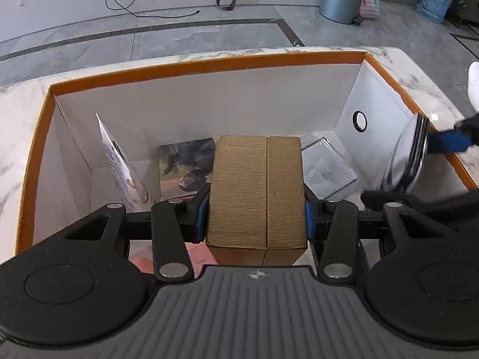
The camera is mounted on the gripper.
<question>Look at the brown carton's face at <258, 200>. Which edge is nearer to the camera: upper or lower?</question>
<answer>lower</answer>
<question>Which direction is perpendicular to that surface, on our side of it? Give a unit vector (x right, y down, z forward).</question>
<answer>(-0.04, -0.43, -0.90)</answer>
